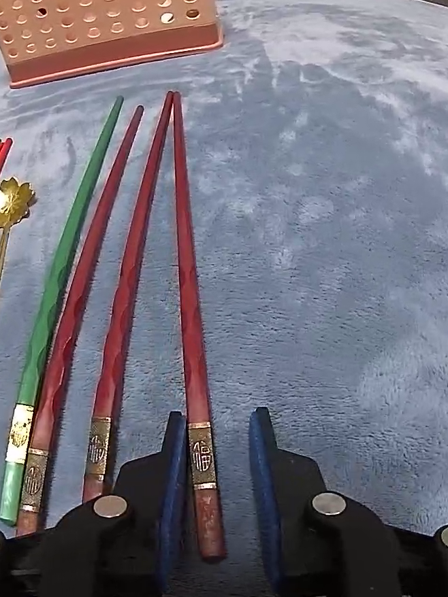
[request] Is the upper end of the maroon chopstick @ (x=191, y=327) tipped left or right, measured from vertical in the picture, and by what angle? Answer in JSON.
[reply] {"direction": "left", "degrees": 4}
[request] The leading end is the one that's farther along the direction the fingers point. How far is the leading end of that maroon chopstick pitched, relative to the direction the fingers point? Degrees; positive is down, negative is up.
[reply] -42
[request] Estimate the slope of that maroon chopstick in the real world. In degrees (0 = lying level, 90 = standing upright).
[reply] 1 degree
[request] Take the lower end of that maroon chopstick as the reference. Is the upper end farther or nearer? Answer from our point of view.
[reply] Farther
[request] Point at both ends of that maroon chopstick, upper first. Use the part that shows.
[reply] (x=176, y=92) and (x=211, y=562)
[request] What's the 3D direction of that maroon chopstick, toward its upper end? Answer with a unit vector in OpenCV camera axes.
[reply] (-0.10, -0.80, 0.58)
